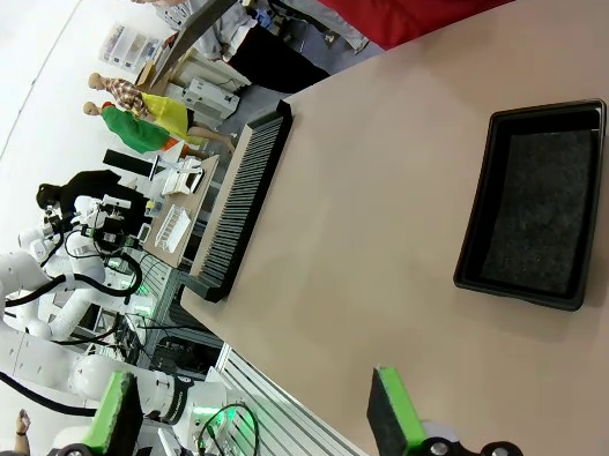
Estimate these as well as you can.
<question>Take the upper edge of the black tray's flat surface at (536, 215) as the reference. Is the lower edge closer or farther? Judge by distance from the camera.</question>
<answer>closer</answer>
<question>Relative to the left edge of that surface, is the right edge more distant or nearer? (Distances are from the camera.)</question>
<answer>nearer</answer>
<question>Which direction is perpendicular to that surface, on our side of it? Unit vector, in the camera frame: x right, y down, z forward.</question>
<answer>(-0.81, -0.37, -0.46)</answer>
